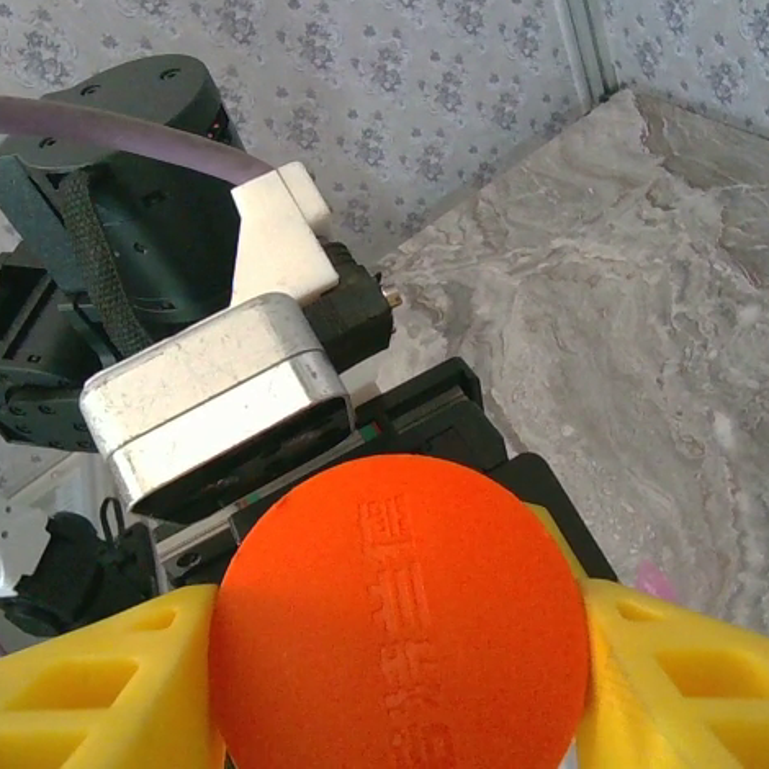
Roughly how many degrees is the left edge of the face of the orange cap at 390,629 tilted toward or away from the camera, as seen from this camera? 2 degrees away
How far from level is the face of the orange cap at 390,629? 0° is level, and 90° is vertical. 29 degrees
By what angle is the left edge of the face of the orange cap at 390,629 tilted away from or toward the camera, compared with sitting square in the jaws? 1 degree away
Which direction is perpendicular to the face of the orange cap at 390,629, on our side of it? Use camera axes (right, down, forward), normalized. (-0.05, -0.37, -0.93)
